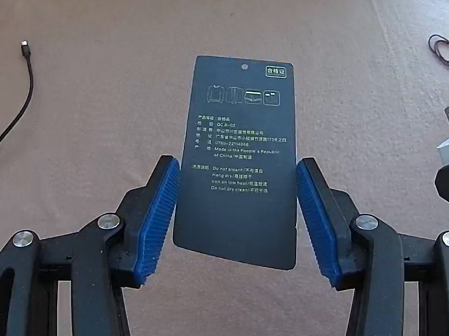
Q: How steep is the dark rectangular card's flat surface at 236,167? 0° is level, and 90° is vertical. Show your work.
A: Normal (right, down, forward): x=-0.04, y=-0.27, z=-0.96
Up: x=0.01, y=-0.35, z=-0.94
Result: 6 degrees.
